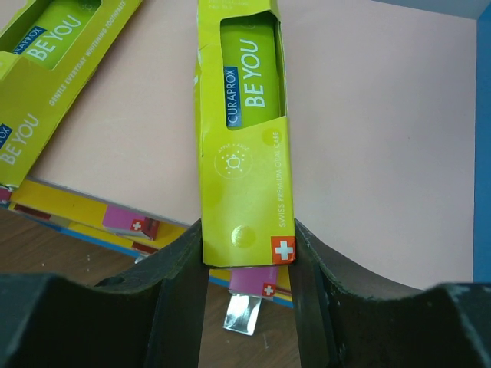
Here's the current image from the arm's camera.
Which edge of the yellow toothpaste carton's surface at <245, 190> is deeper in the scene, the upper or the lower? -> The upper edge
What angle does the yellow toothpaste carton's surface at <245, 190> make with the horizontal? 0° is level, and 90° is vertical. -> 13°
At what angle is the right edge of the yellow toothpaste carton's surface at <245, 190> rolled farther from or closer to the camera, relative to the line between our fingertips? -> Closer to the camera by 1°
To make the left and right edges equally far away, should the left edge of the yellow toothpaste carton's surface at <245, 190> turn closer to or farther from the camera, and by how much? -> Turn it closer to the camera by 2°
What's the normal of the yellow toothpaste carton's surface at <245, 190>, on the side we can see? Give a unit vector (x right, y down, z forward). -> (-0.03, -0.19, -0.98)
